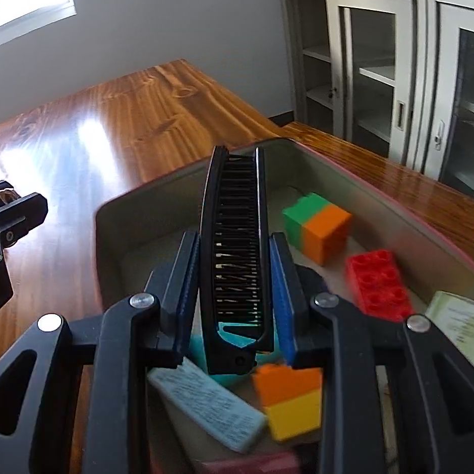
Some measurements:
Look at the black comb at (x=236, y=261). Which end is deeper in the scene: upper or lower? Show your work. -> Ends: lower (x=237, y=374); upper (x=234, y=146)
Axis, upper to lower (right, down, forward): x=0.02, y=0.89, z=-0.45
Result: upper
